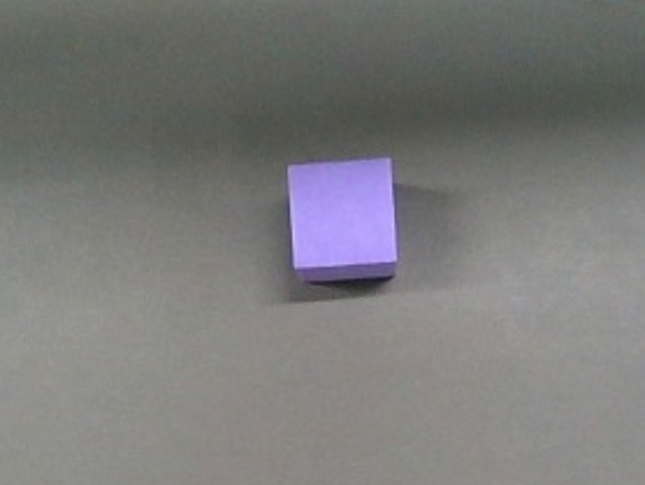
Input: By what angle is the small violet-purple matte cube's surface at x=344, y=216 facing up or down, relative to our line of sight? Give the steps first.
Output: Normal (right, down, forward): [-0.08, -0.18, -0.98]
Result: Up by 12 deg.
